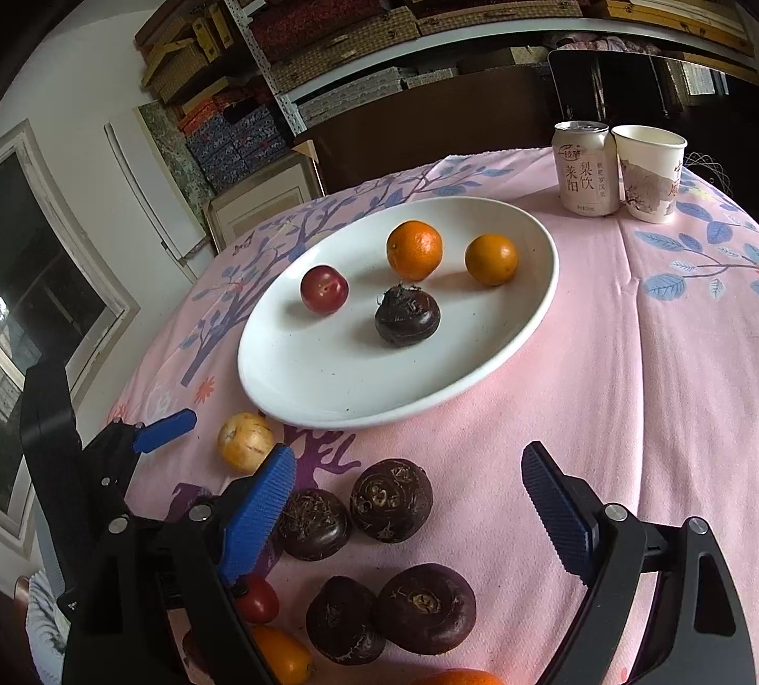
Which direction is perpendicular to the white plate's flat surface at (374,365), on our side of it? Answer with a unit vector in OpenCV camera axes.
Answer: (-0.38, -0.67, -0.64)
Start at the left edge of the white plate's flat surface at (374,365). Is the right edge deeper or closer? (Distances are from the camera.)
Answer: closer
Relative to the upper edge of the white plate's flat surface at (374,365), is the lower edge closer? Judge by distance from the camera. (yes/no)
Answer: yes
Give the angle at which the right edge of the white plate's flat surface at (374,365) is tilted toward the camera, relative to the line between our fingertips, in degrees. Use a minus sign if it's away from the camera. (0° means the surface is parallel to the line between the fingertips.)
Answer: 19
